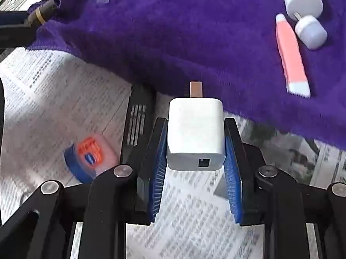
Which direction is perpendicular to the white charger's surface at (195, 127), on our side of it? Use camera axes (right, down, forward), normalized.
(-0.18, -0.38, -0.91)
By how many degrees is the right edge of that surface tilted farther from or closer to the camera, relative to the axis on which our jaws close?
Closer to the camera by 6 degrees.
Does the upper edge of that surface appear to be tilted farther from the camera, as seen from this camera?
Yes.
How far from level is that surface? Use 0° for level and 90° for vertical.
4 degrees.
